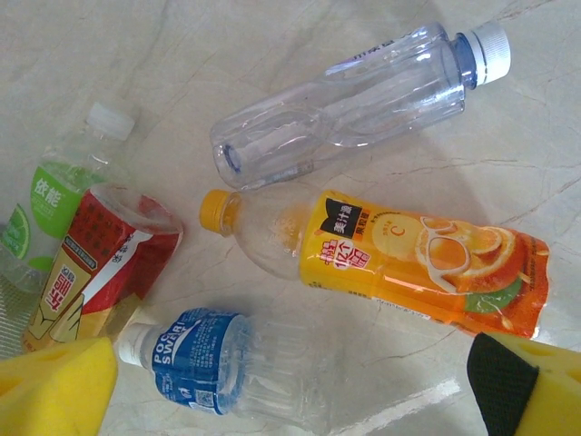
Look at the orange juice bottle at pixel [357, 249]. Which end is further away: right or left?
the left end
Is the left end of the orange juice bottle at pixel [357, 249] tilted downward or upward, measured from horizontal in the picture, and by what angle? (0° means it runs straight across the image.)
16° upward
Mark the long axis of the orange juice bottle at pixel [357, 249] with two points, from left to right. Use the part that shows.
[201, 203] and [545, 303]
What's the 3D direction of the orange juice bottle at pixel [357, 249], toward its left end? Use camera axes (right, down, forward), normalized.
[-0.91, -0.25, 0.34]
